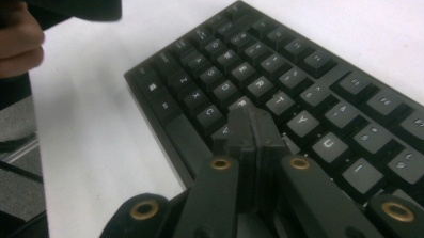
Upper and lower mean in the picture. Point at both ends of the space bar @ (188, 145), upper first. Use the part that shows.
(173, 118) and (202, 171)
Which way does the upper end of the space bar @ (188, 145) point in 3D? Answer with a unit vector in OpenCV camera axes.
x=-0.46, y=-0.68, z=0.57
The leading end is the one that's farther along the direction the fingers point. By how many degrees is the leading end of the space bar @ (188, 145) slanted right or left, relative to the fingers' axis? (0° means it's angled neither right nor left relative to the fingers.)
Left by 34°.
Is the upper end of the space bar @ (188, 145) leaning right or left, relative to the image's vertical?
Left.
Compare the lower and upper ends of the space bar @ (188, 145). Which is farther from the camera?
Upper.
